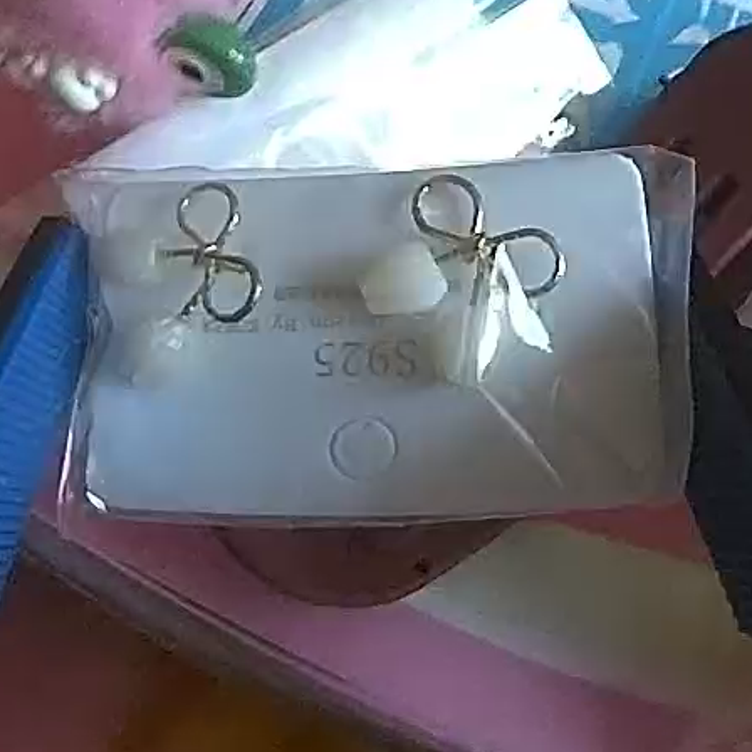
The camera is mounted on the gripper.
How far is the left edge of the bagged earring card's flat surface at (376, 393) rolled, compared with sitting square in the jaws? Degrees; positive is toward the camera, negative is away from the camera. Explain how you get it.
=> Normal (right, down, forward): x=-0.18, y=-0.07, z=-0.98
Line between the fingertips: x=1.00, y=0.00, z=0.02
Result: -12
